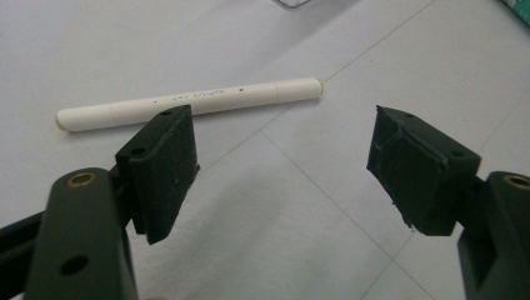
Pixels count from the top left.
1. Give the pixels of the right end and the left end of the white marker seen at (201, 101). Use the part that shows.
(323, 86) and (56, 120)
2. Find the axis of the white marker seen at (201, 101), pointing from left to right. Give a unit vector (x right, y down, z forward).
[0.98, -0.15, 0.12]
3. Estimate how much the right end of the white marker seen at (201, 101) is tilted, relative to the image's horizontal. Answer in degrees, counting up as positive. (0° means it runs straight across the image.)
7
